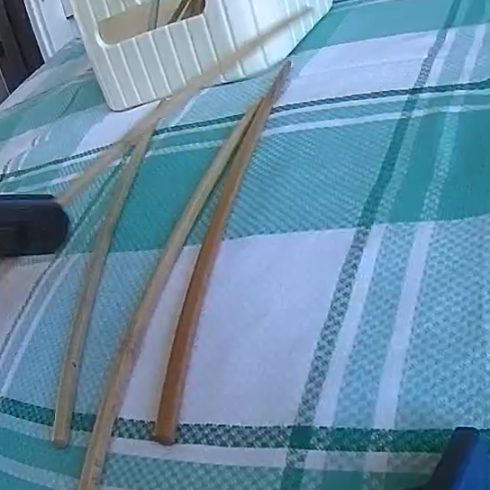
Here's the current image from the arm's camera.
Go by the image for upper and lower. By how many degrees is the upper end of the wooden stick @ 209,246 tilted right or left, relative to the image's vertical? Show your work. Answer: Ends: upper 288,59; lower 163,443
Result: 18° right.
